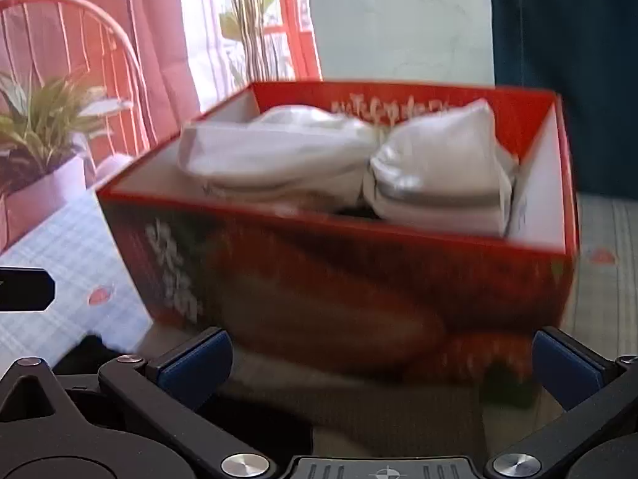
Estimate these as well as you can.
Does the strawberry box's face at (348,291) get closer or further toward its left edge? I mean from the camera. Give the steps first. Normal (right, down, forward): (-0.40, 0.58, -0.71)
Result: Further.
